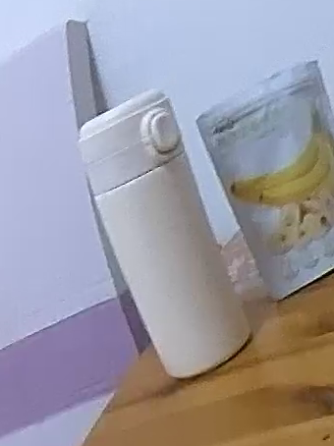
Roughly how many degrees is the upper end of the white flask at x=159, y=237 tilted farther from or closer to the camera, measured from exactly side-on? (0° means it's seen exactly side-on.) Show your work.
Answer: Ends: upper x=112, y=108; lower x=216, y=364
Axis, lower to upper (right, down, forward): [-0.42, -0.88, -0.21]
Result: 13° closer to the camera
